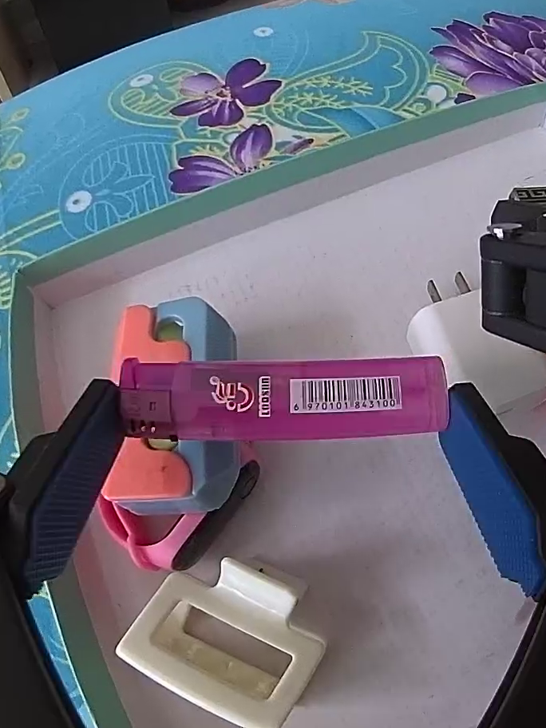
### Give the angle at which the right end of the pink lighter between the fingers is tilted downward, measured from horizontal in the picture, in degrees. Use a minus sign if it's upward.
-2

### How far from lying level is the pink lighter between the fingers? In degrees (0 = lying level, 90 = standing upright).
7°

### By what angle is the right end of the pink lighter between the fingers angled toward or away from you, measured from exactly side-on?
2° away

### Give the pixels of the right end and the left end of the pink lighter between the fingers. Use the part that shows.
(448, 392) and (111, 401)

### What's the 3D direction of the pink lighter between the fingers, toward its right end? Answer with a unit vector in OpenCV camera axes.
(1.00, -0.02, 0.02)

